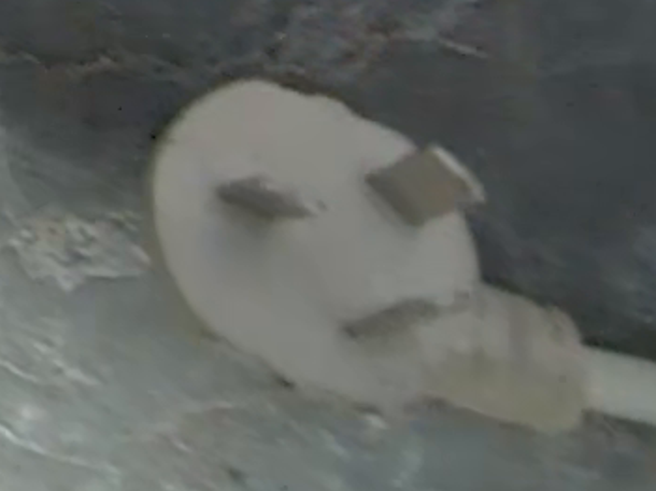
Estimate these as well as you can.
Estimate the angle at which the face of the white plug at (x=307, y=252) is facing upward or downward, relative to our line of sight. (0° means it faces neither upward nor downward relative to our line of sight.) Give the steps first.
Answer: Normal (right, down, forward): (0.33, -0.17, -0.93)
Result: upward by 10 degrees
